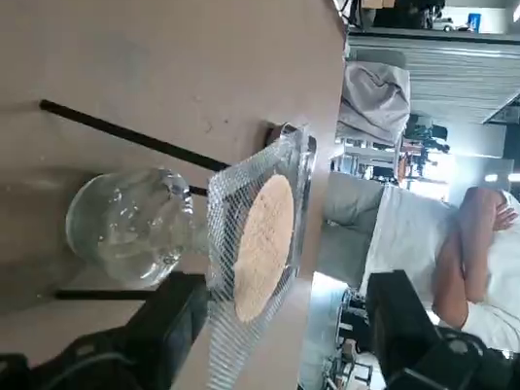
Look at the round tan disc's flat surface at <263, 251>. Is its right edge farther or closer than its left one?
Farther
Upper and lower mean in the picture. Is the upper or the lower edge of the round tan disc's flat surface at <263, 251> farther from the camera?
Lower
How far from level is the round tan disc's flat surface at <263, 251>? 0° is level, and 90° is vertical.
1°
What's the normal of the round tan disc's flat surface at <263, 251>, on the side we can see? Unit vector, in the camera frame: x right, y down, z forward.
x=0.91, y=0.16, z=-0.38
